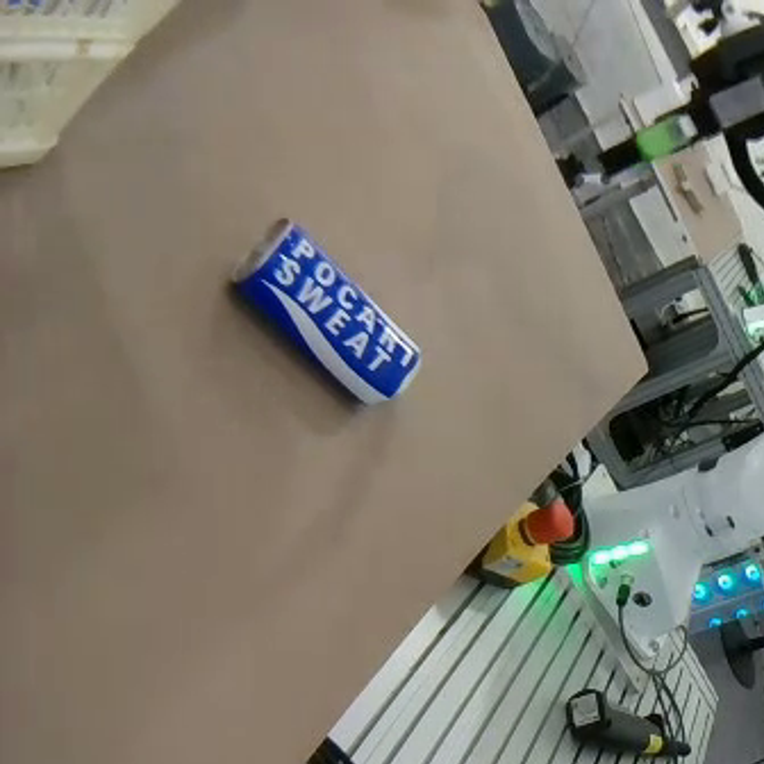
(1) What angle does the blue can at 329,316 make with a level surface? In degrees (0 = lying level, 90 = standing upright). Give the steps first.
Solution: Ends: right 404,387; left 256,244
Axis, left to right (right, down, forward): [0.65, 0.60, 0.46]
Up: [0.73, -0.39, -0.55]
Result: 1°
